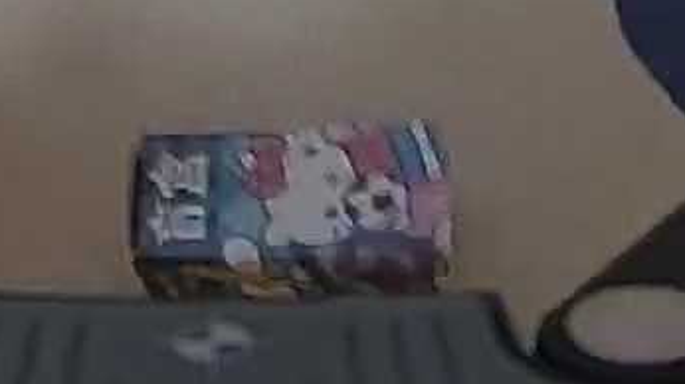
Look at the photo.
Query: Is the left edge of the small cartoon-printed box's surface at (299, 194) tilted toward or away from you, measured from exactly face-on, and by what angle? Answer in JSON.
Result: {"direction": "away", "degrees": 8}
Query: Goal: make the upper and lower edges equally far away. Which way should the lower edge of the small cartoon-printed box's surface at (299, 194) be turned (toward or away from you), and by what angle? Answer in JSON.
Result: {"turn": "away", "degrees": 27}
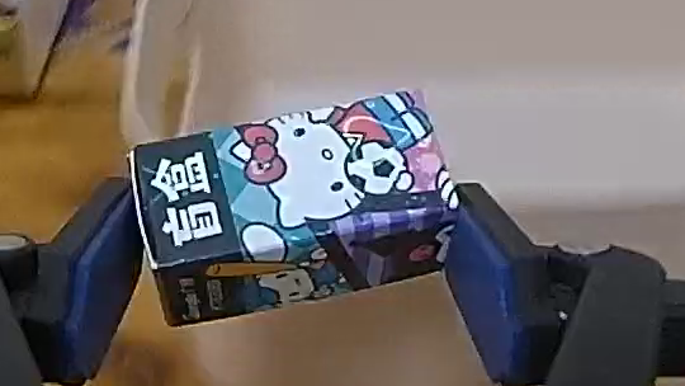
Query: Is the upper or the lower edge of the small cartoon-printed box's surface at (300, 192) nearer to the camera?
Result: lower
